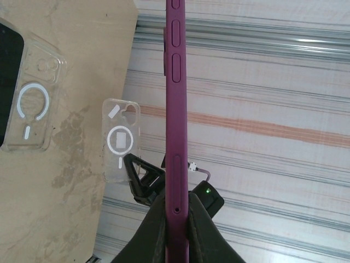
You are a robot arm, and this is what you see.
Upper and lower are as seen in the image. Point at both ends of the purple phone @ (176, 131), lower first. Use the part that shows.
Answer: (176, 262) and (177, 0)
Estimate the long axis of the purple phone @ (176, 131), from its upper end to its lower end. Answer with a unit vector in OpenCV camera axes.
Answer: x=-0.01, y=0.99, z=-0.15
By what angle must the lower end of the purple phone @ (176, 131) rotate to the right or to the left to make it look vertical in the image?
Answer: 0 degrees
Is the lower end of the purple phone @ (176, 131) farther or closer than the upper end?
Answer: Closer
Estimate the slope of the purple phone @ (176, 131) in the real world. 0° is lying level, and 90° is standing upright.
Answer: 11 degrees
